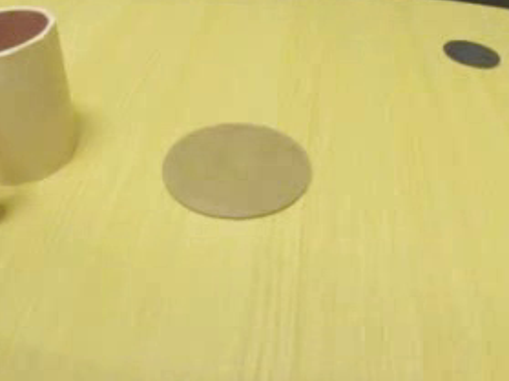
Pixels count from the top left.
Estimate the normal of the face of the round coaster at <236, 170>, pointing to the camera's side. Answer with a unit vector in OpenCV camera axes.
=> (0.03, -0.71, -0.70)
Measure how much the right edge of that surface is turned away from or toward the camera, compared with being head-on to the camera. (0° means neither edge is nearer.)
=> away by 1°
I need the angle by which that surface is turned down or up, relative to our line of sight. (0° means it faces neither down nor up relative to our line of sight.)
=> up by 48°
